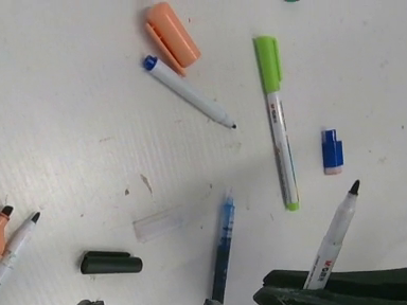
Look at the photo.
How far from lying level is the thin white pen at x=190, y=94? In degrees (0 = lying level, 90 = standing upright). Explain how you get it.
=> Ends: right x=235, y=127; left x=144, y=59
Axis, left to right (right, down, forward): x=0.70, y=0.46, z=0.55
Up: x=0.63, y=-0.07, z=-0.77
Result: 1°
